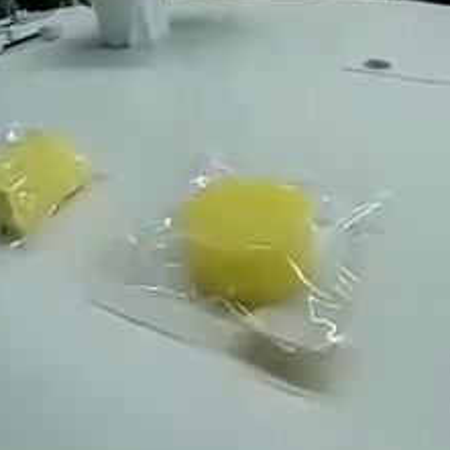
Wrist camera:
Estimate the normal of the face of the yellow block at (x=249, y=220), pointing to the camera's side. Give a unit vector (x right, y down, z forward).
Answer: [-0.15, -0.72, -0.67]
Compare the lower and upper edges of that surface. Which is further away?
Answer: Upper
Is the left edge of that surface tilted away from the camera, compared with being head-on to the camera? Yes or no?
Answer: Yes
